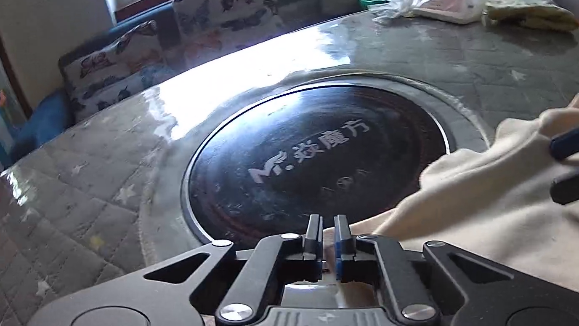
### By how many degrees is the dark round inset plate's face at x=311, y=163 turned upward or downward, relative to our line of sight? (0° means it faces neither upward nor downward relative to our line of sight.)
49 degrees up

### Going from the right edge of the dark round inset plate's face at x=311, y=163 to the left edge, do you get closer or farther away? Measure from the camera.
farther away

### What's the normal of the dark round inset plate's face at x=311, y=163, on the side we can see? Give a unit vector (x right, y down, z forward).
[-0.22, -0.75, -0.62]

